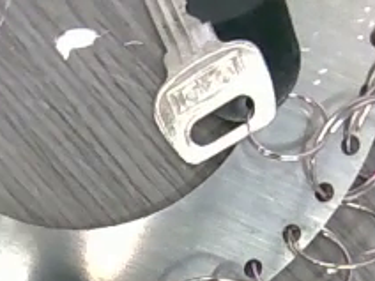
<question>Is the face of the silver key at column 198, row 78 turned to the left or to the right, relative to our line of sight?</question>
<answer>left</answer>
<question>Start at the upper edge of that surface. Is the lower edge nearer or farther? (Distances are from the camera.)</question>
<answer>nearer</answer>
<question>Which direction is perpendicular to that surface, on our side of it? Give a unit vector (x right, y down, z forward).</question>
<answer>x=-0.18, y=-0.22, z=-0.96</answer>
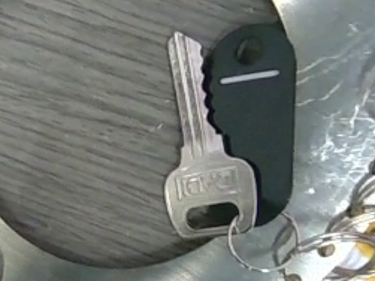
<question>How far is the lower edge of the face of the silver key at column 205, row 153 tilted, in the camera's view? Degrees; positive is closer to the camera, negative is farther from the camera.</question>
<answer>-5</answer>
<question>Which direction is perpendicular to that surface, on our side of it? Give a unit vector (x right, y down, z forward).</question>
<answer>x=-0.17, y=0.07, z=-0.98</answer>
